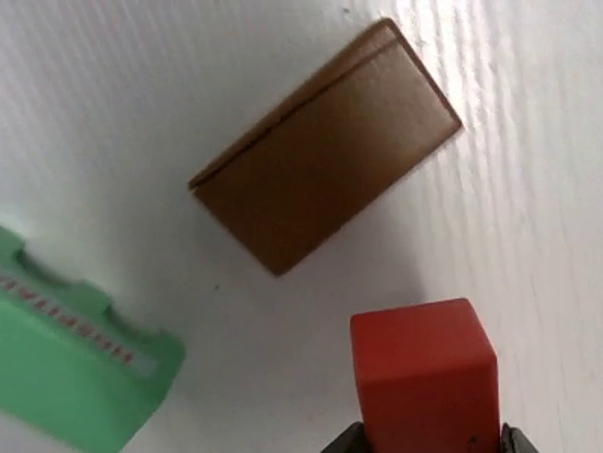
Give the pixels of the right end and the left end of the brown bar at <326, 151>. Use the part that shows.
<424, 66> and <230, 235>
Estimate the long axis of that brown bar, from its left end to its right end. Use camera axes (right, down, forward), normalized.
[0.74, -0.64, -0.21]
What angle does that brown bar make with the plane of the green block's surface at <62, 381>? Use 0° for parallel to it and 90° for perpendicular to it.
2 deg
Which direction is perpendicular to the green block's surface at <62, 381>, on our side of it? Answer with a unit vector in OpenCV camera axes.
[-0.03, 0.24, -0.97]
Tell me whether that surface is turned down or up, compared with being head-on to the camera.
down
